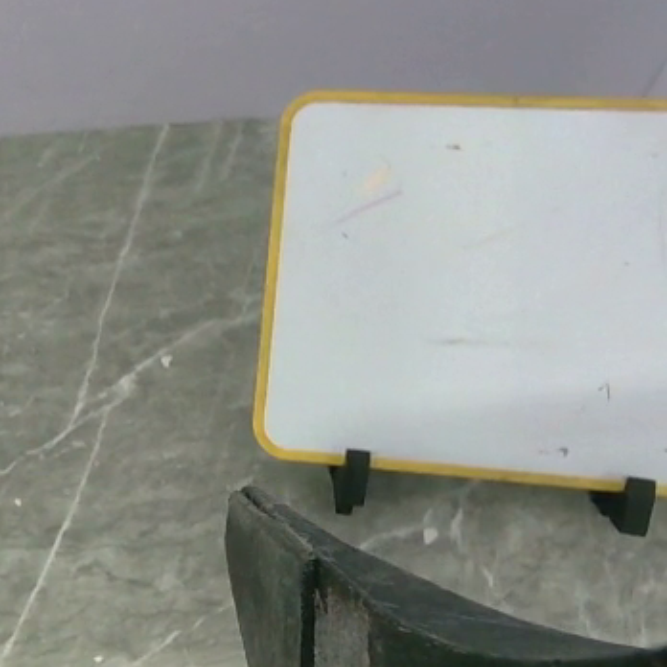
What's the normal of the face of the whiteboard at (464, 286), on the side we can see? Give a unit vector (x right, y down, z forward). x=0.18, y=-0.08, z=-0.98
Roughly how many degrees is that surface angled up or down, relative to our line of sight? Up by 8 degrees
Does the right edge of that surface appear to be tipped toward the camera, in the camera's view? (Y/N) N
